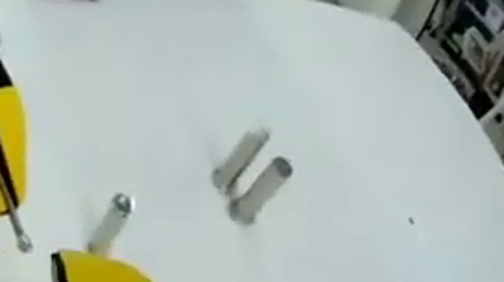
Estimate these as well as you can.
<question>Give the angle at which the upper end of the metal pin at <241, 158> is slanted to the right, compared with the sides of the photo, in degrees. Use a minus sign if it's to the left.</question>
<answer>39</answer>
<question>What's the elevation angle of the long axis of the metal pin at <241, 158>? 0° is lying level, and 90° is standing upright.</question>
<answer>88°</answer>
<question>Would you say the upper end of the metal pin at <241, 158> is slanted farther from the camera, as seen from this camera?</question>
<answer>no</answer>
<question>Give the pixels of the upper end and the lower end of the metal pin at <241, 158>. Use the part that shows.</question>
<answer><264, 128> and <216, 187></answer>
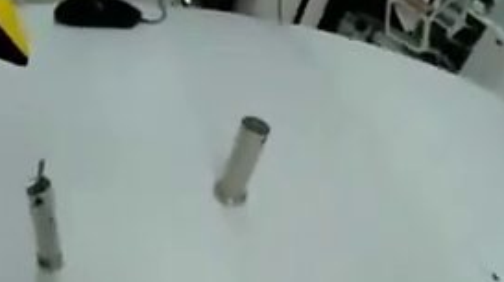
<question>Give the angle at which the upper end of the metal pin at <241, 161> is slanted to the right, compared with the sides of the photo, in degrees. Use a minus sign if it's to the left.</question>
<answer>21</answer>
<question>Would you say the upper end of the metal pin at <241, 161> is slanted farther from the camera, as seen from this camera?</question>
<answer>no</answer>
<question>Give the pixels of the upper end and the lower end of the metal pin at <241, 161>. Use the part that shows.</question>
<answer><258, 118> and <225, 204></answer>
